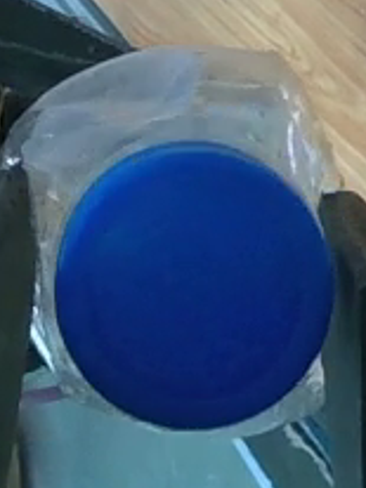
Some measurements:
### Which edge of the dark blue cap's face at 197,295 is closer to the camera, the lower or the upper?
The upper edge

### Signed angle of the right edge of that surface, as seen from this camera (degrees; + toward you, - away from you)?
0

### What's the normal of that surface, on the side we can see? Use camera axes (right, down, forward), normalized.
x=-0.02, y=0.19, z=-0.98

